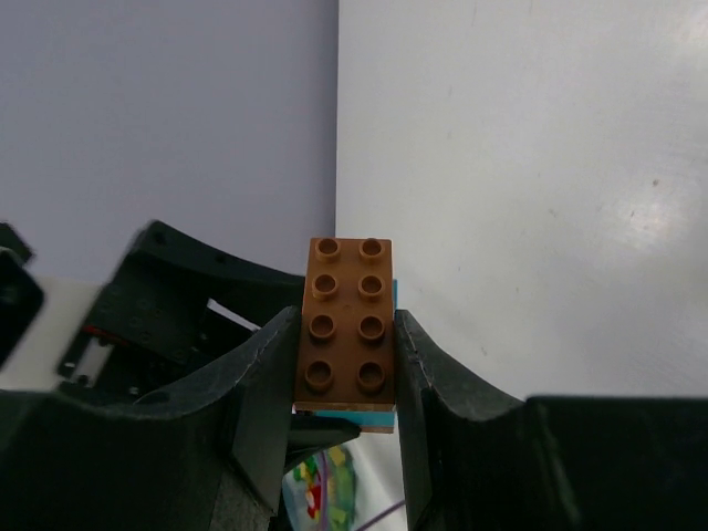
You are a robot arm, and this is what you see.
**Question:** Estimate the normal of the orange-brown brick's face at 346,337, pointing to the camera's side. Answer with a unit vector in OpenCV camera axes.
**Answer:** (-0.04, -0.55, -0.83)

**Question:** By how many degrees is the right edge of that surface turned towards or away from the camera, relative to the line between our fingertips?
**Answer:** Towards by 1°

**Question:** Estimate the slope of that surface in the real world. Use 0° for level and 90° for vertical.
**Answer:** 75°

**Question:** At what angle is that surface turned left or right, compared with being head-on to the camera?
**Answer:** Left by 4°

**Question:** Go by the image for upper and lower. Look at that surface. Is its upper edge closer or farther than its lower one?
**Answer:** Farther

